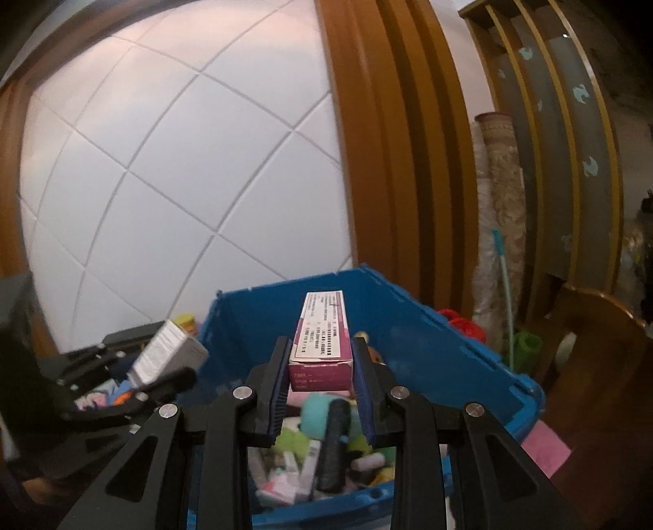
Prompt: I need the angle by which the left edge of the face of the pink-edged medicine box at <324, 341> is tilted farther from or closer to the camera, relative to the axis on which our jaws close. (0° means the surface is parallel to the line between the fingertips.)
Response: farther from the camera by 1 deg

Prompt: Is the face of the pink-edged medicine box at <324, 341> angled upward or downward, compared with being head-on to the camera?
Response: upward

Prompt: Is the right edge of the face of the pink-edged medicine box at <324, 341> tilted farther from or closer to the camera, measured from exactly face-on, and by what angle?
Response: 0 deg

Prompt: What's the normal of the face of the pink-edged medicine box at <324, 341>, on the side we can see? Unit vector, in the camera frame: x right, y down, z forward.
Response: [0.00, -0.95, -0.31]

